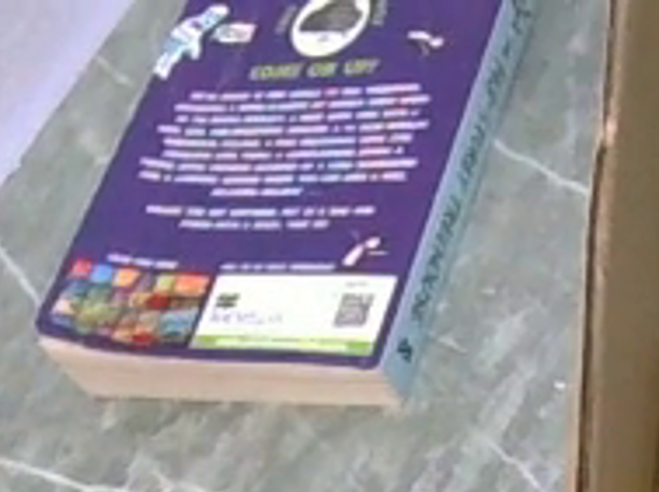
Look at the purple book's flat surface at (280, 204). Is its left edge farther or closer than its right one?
farther
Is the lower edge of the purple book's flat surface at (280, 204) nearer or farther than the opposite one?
nearer
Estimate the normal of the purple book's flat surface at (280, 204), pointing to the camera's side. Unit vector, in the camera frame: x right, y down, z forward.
[-0.42, -0.62, -0.66]
